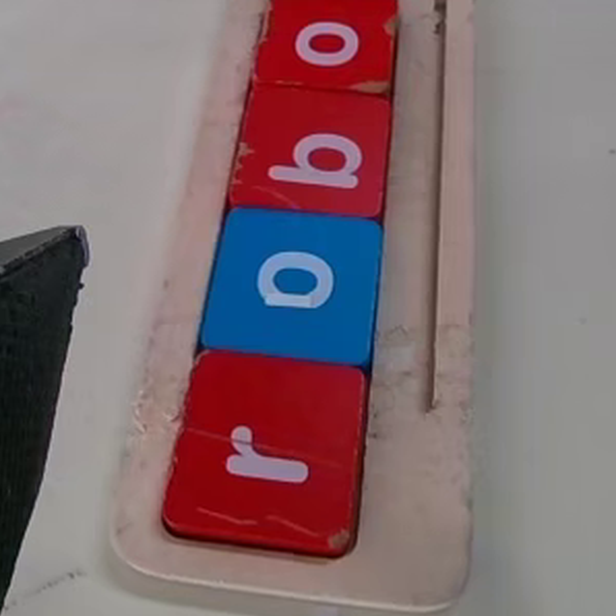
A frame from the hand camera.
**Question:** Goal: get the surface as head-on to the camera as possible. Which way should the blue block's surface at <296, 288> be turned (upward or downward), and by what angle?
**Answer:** turn it down by 28 degrees

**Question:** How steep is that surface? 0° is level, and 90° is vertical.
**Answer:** 1 degree

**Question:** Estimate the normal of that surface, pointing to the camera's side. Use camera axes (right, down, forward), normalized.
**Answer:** (-0.02, -0.44, -0.90)

